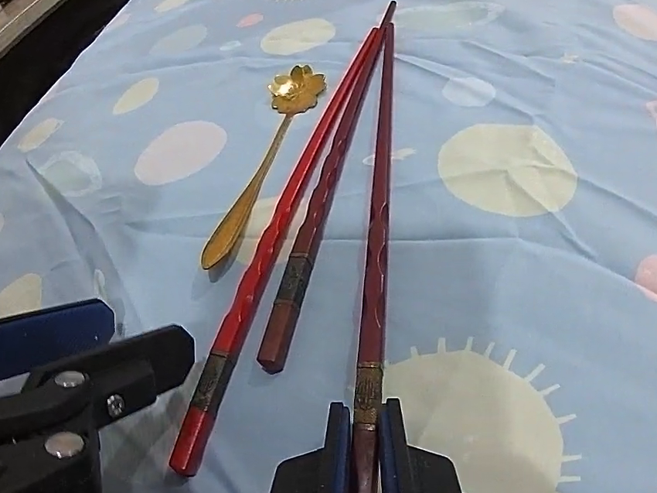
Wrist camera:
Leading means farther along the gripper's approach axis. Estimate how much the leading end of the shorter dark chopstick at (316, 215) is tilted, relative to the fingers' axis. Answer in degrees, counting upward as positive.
45

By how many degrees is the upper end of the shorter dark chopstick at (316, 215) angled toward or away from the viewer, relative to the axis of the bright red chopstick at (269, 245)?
2 degrees away from the viewer.

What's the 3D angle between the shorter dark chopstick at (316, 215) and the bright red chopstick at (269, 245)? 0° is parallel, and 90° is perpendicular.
4 degrees.

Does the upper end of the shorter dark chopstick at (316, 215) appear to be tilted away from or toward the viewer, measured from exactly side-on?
Away from the viewer.

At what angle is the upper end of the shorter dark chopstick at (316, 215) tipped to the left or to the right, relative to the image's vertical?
18 degrees to the right.

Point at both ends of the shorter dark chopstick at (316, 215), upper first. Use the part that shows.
(370, 61) and (267, 372)

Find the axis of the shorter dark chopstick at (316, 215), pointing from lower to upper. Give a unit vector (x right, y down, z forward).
x=0.23, y=-0.78, z=0.58

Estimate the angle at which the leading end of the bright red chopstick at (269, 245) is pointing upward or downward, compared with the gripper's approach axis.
46 degrees upward.

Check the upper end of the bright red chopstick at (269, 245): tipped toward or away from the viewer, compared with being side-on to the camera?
Away from the viewer.

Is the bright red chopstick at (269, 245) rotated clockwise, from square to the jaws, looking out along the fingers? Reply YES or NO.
YES

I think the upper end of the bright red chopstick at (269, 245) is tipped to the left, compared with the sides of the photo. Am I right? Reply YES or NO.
NO

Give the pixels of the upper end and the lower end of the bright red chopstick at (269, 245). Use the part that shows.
(378, 25) and (180, 474)

